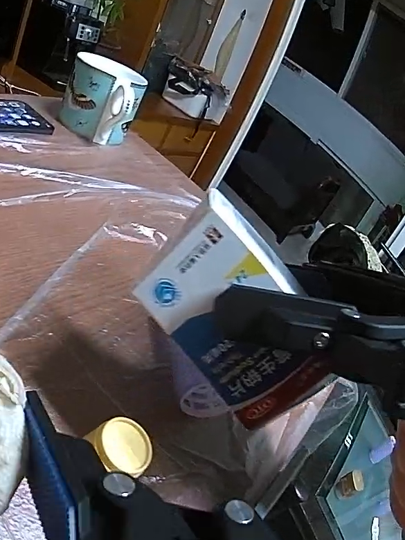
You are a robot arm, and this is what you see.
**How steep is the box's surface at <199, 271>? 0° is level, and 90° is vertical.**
80°.

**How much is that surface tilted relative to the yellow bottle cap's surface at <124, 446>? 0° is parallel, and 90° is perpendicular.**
82°.

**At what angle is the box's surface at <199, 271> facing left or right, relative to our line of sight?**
Left by 5°.

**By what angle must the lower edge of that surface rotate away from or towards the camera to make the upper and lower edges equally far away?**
Turn it towards the camera by 19°.

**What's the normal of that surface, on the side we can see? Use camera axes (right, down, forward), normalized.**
x=-0.07, y=0.32, z=-0.94

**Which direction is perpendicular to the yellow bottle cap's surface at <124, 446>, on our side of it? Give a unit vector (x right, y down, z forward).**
x=0.65, y=-0.63, z=-0.42

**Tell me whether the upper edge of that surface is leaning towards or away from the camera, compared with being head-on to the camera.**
Away from the camera.

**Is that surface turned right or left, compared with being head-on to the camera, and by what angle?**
Right by 40°.

